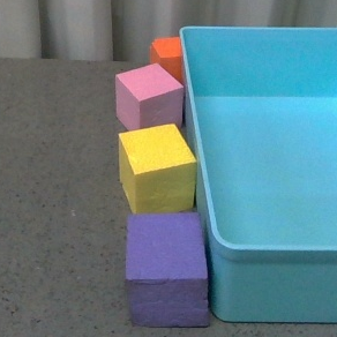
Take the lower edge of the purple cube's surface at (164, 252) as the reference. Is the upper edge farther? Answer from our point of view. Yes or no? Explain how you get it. Normal (right, down, forward): (-0.01, -0.72, -0.69)
Result: Yes.
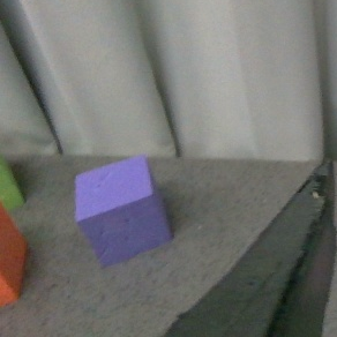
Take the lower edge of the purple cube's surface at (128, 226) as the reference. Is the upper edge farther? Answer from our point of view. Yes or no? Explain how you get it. Normal (right, down, forward): (0.22, 0.61, -0.76)
Result: No.
